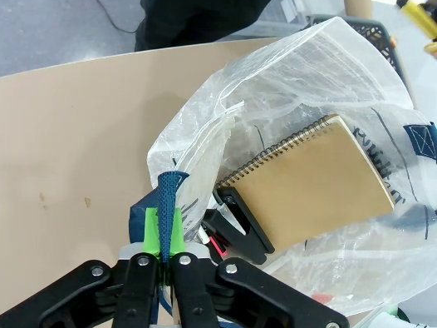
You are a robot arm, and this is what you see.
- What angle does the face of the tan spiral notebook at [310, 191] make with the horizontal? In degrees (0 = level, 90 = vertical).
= 74 degrees.
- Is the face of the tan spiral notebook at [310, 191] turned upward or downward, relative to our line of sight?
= Downward.
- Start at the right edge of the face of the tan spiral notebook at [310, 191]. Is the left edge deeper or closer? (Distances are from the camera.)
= Deeper.
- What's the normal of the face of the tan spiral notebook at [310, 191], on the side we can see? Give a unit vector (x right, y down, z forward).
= (-0.49, 0.63, -0.61)
